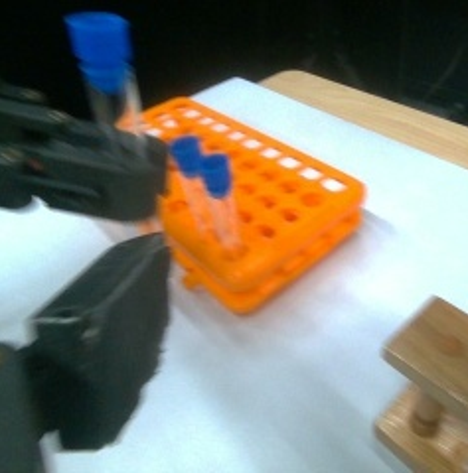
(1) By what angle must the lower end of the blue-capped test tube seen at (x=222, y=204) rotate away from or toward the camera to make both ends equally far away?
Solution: Turn it 46 degrees toward the camera.
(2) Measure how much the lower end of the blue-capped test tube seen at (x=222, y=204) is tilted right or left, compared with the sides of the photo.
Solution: 11 degrees right.
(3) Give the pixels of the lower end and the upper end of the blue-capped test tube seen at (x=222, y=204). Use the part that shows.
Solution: (x=231, y=254) and (x=212, y=154)
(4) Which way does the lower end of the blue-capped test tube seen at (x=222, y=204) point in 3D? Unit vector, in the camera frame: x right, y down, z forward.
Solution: [0.11, 0.64, 0.76]
